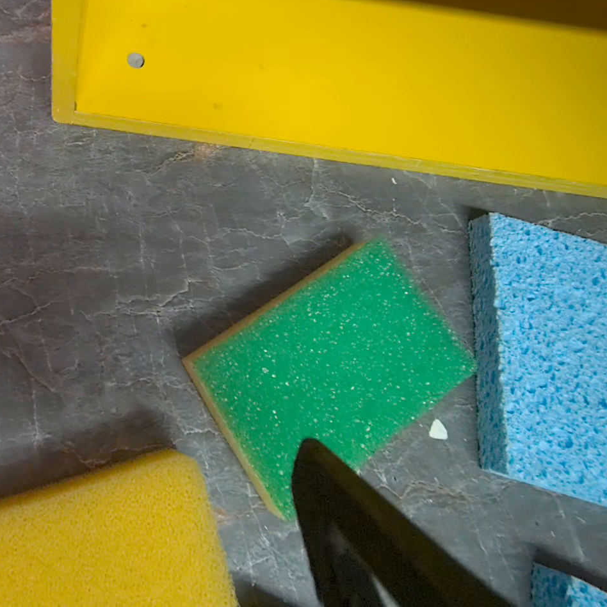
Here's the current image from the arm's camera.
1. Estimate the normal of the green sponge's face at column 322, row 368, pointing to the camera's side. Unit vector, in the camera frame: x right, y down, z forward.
x=0.49, y=-0.16, z=-0.86
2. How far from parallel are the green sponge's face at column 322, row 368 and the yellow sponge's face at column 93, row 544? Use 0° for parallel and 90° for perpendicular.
4 degrees
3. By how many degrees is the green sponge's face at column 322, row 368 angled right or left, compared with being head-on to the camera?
right by 31 degrees
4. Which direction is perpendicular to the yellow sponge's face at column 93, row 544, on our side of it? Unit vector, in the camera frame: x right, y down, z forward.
x=0.50, y=-0.21, z=-0.84
